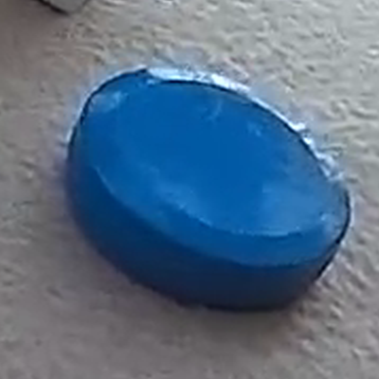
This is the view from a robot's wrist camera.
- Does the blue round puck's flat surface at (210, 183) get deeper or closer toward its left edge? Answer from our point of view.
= Closer.
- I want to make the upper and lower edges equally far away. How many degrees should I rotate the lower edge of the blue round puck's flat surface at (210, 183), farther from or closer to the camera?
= Turn it 47 deg farther from the camera.
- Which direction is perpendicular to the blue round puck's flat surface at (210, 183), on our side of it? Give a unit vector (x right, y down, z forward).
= [0.33, -0.68, -0.65]
